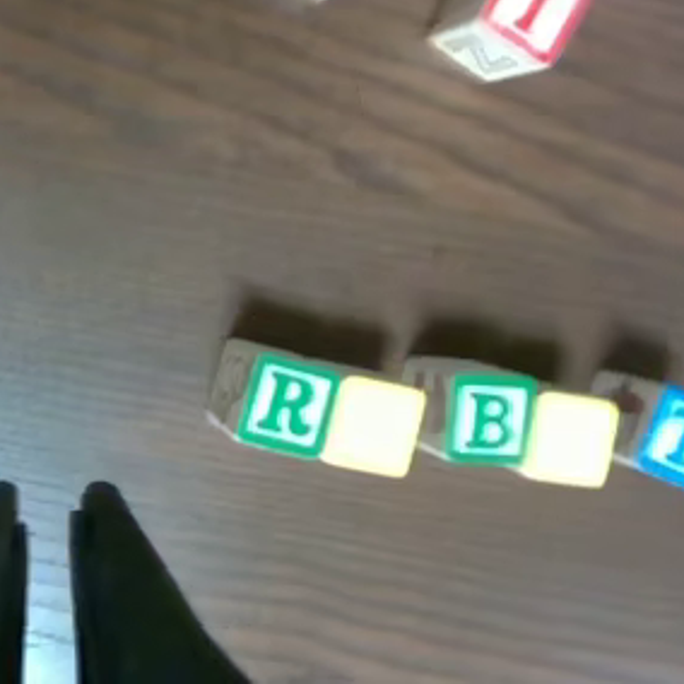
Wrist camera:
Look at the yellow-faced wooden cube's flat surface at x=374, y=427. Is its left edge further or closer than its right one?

closer

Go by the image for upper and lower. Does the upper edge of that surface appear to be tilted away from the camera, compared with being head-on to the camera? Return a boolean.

false

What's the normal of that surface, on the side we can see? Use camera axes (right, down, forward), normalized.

(0.48, 0.20, -0.85)

